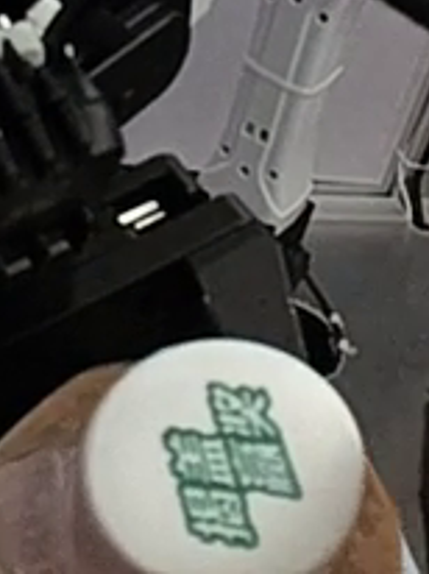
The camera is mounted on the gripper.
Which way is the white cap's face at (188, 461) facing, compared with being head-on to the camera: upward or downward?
Up.
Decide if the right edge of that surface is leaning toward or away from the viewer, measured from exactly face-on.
Away.
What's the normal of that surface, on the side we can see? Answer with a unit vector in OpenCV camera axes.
[0.20, -0.52, -0.83]
